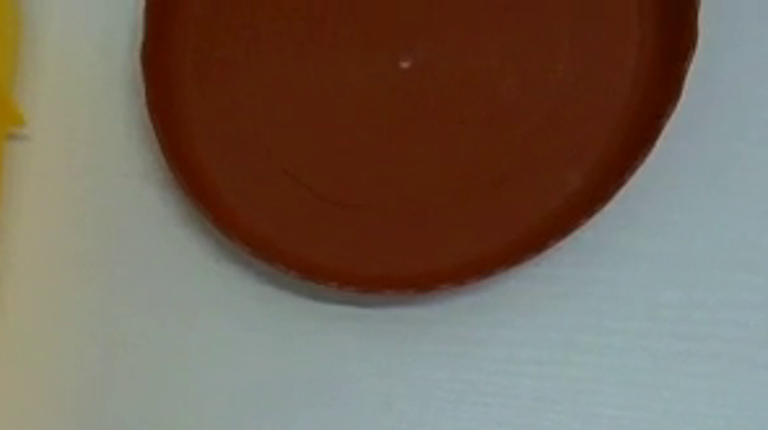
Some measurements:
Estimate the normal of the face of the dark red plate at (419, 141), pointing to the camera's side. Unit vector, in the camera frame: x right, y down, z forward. x=0.02, y=-0.38, z=-0.92
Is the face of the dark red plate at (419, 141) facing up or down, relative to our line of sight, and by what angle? Up by 26 degrees.
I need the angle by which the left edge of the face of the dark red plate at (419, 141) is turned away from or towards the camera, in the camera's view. Towards the camera by 3 degrees.
